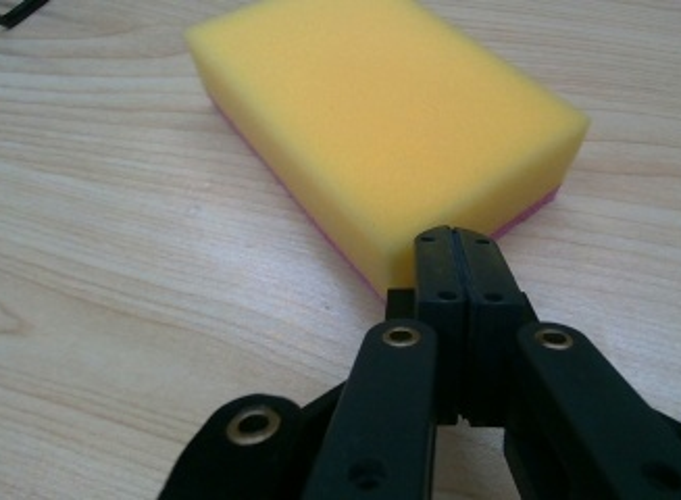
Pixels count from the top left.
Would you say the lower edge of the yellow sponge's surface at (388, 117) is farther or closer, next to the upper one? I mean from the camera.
Closer
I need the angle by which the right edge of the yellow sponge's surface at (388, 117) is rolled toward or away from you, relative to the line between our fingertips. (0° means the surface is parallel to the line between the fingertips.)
Away by 1°
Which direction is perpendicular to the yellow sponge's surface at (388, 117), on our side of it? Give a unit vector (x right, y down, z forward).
(-0.11, -0.50, -0.86)
